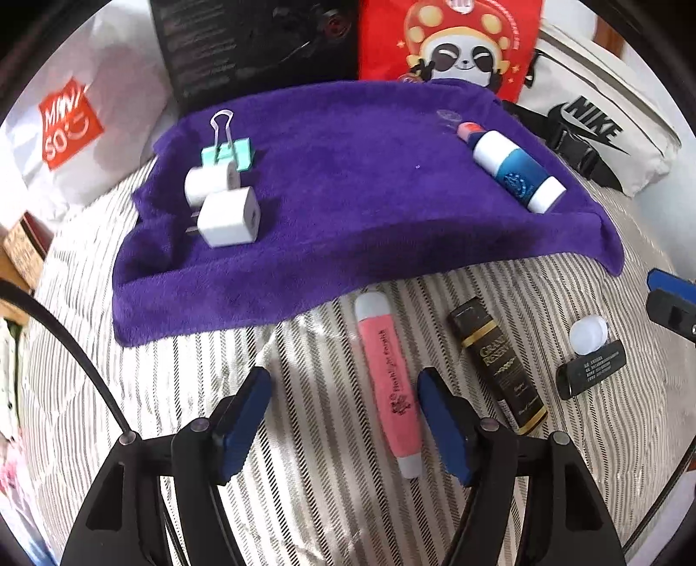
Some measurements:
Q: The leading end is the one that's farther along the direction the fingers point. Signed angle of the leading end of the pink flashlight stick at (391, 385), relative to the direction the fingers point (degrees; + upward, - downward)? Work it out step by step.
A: Ends: upper (367, 292); lower (413, 477)
Axis, lower to upper (right, down, forward): [-0.21, -0.87, 0.45]
Fingers: [-0.03, -0.20, 0.98]
Result: 51
